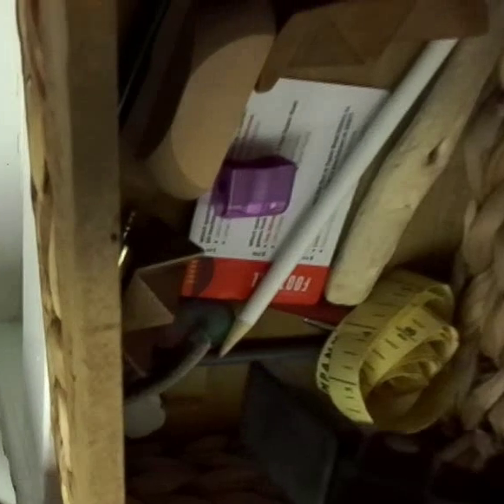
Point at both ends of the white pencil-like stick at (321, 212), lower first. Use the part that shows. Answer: (221, 354) and (445, 36)
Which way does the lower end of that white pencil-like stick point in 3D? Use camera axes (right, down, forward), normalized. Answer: (-0.51, 0.85, 0.08)
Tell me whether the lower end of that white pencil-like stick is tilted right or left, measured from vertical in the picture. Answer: left
